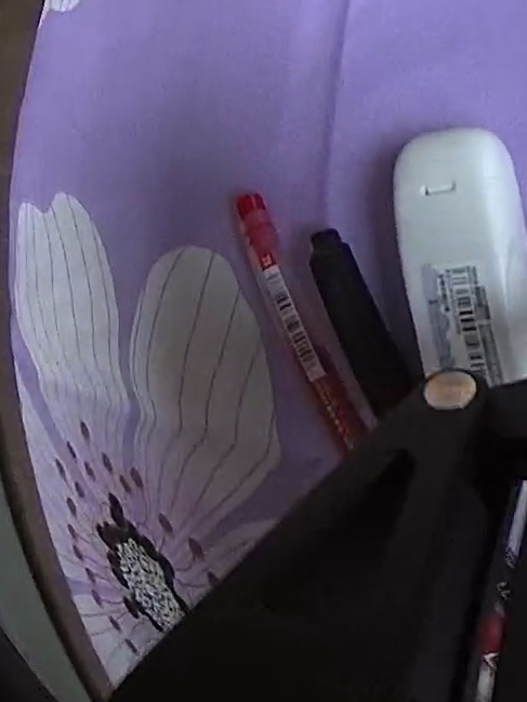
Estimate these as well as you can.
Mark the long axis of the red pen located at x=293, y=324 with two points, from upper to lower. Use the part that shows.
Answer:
x=242, y=193 and x=358, y=448
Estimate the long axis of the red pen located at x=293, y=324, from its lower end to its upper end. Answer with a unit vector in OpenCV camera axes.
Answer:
(-0.37, -0.88, 0.28)
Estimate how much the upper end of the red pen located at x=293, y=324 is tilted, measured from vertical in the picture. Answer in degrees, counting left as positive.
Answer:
24
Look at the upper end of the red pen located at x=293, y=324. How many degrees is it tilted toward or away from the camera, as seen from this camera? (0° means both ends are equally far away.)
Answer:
away from the camera by 18°
